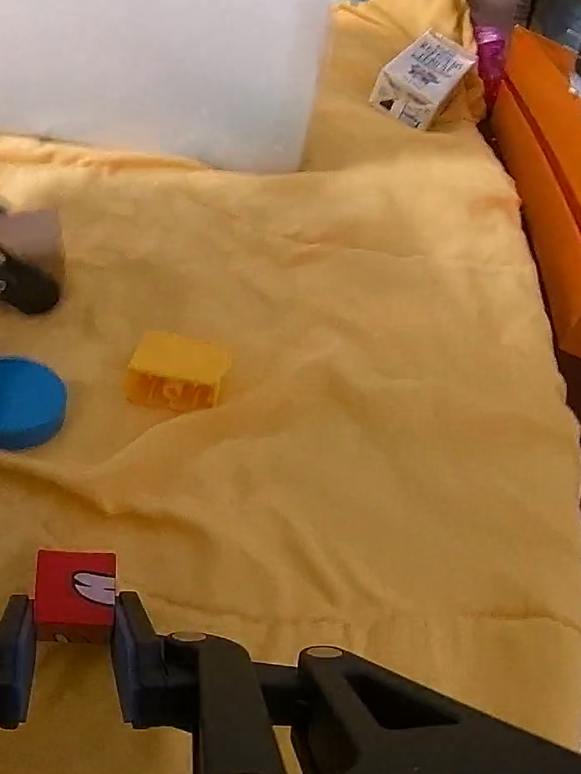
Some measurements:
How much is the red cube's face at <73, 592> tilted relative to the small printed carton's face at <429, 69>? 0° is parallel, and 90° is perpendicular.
18°
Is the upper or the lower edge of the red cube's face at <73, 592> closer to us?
Lower
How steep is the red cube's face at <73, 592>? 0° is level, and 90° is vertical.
3°
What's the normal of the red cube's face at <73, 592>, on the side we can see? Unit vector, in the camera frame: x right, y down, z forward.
[0.23, -0.69, -0.69]
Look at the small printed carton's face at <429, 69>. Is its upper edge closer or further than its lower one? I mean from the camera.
Further
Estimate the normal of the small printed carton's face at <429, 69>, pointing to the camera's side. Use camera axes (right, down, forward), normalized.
[0.24, -0.44, -0.87]
